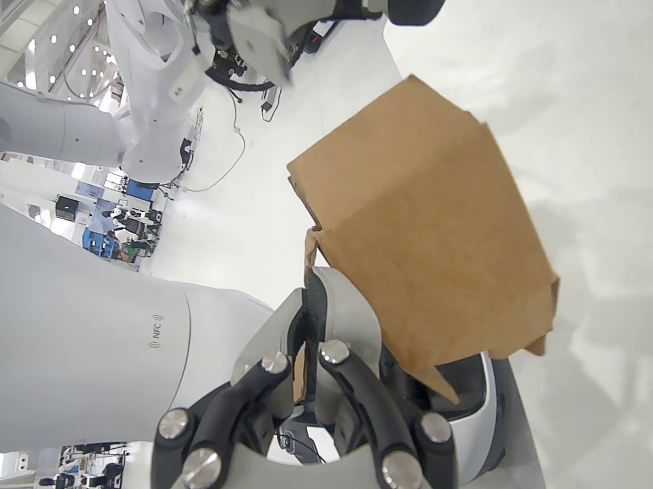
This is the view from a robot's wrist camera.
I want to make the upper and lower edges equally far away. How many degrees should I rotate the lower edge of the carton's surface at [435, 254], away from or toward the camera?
Turn it 4 deg toward the camera.
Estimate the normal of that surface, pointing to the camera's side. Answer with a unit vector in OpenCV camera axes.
[0.06, 0.01, -1.00]
